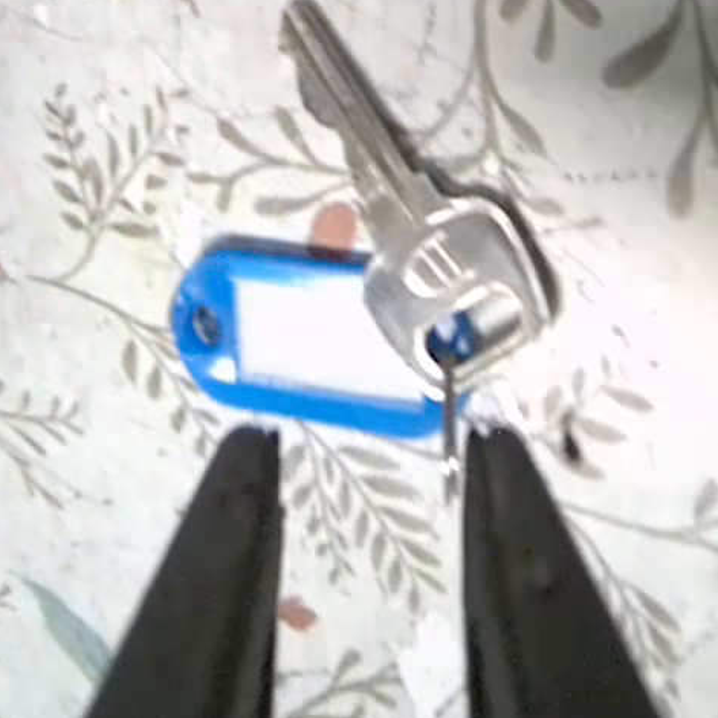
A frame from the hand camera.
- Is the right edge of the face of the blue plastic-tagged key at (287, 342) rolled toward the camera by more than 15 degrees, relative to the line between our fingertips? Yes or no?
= yes
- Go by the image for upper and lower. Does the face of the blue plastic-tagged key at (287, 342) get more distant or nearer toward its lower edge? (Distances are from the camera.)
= more distant
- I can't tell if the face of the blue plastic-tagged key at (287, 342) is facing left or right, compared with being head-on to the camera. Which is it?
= left
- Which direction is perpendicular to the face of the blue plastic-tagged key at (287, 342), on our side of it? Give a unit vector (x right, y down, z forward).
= (-0.45, 0.46, -0.77)
